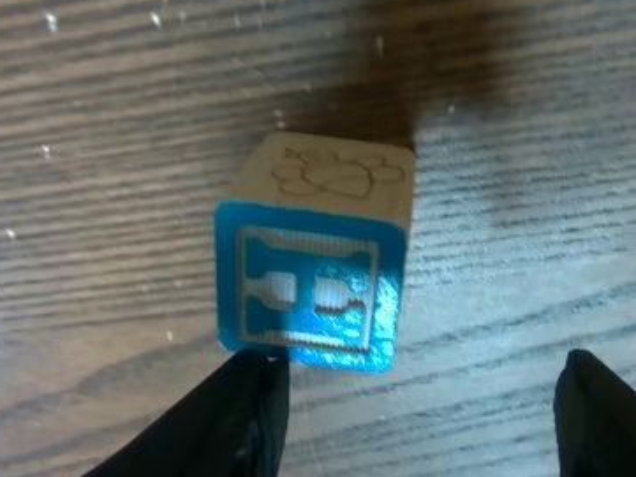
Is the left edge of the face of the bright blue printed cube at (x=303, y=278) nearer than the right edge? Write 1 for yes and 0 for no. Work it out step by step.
Normal (right, down, forward): [-0.15, 0.34, -0.93]
Result: 0
